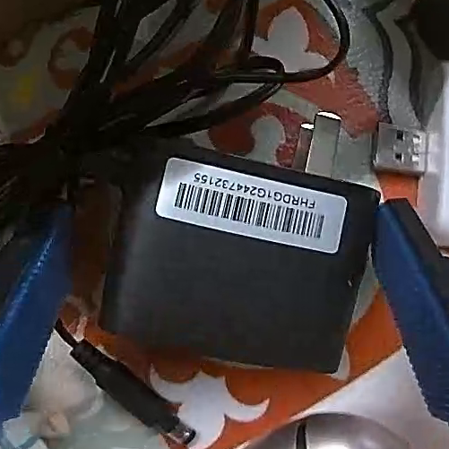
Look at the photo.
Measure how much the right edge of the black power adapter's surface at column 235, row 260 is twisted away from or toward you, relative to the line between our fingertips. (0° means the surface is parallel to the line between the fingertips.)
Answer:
away by 8 deg
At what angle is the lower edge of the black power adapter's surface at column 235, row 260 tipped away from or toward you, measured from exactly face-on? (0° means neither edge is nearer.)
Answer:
away by 9 deg
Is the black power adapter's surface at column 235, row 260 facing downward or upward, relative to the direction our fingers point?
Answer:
up
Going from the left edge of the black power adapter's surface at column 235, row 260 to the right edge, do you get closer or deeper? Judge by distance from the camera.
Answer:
deeper
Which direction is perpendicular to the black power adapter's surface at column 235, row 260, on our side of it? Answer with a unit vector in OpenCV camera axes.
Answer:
[0.15, 0.09, -0.98]
